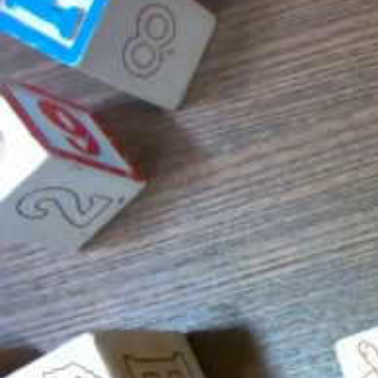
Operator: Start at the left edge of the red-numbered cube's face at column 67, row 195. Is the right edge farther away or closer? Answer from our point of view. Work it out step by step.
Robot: Normal (right, down, forward): (0.41, 0.67, -0.61)
Result: farther away
